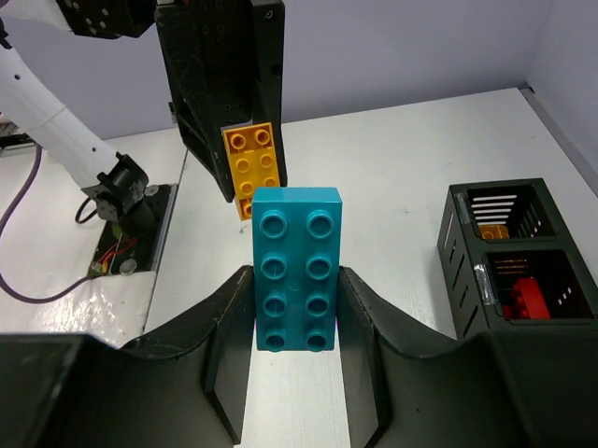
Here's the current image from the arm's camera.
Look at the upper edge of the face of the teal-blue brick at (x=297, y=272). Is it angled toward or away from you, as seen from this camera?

toward me

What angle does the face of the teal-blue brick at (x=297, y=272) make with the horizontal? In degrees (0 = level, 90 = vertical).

56 degrees

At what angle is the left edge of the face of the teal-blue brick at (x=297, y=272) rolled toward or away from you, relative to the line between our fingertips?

toward me by 2 degrees

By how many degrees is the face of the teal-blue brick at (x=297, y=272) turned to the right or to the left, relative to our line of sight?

to the right by 2 degrees

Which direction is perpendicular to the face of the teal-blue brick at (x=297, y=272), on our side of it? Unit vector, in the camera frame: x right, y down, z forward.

x=0.03, y=0.29, z=-0.96

